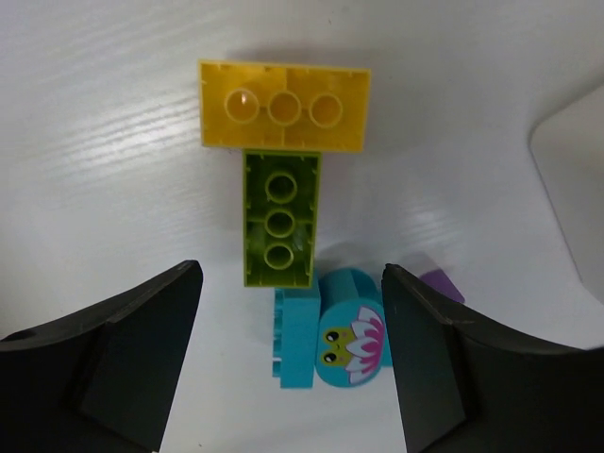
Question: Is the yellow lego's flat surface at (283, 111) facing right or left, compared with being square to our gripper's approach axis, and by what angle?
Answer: Right by 5°

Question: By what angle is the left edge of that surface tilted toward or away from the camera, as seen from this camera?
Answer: Toward the camera by 1°

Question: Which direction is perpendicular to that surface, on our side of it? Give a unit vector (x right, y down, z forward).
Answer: (0.07, 0.37, -0.93)

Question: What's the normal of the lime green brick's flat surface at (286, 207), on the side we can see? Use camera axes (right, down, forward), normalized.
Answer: (0.03, 0.41, -0.91)

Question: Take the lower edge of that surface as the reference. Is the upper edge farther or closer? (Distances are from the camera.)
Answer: Closer

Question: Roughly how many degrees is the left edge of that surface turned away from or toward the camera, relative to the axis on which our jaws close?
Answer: Toward the camera by 2°

